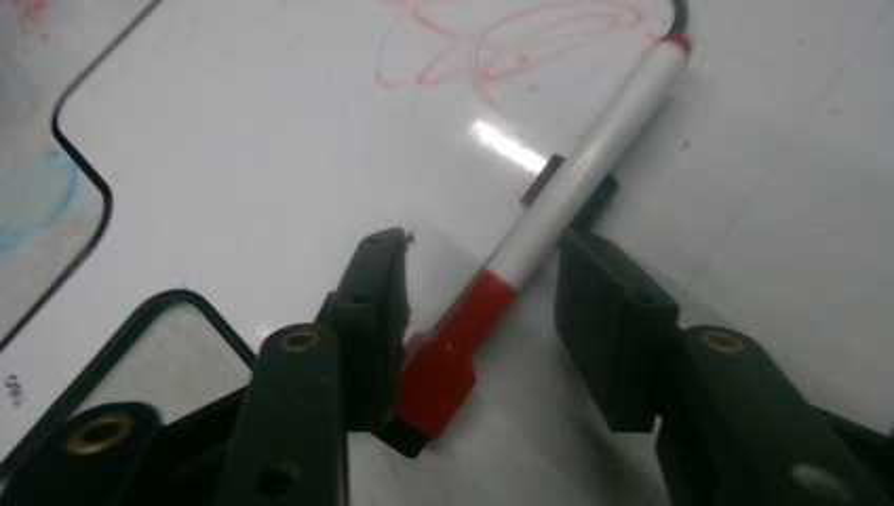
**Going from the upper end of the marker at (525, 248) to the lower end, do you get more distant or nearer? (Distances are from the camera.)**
nearer

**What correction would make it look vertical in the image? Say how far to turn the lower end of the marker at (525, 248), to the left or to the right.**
turn it 37 degrees right

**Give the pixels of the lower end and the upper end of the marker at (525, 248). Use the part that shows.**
(382, 438) and (684, 35)

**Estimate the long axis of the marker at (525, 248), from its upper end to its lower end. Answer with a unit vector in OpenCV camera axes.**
x=-0.61, y=0.78, z=-0.13

